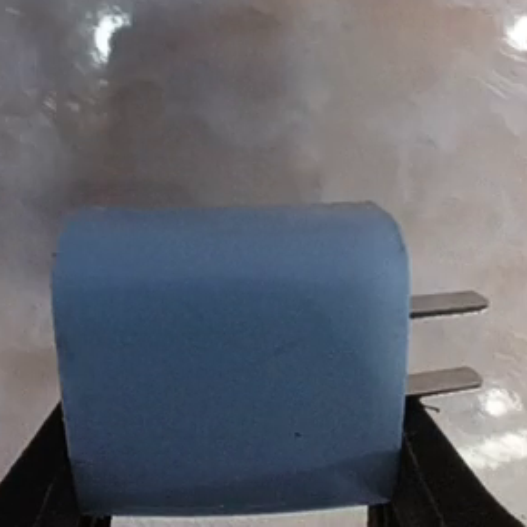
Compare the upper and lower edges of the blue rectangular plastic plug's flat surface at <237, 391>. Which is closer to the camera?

the upper edge

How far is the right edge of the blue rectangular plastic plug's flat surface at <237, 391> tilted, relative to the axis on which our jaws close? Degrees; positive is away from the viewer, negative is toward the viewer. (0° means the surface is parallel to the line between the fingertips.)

2

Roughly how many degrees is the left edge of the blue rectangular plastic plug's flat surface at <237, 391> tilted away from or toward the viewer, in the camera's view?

toward the viewer by 3 degrees

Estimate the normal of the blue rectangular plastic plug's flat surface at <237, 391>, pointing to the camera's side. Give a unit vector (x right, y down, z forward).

x=0.08, y=0.27, z=-0.96

